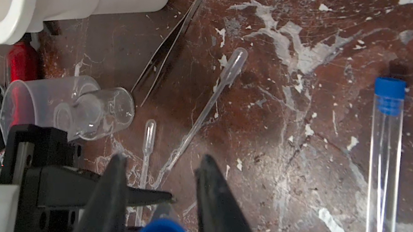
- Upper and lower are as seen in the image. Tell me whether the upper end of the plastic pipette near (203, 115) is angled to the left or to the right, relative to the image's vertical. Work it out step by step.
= Ends: upper (246, 49); lower (155, 188)
Result: right
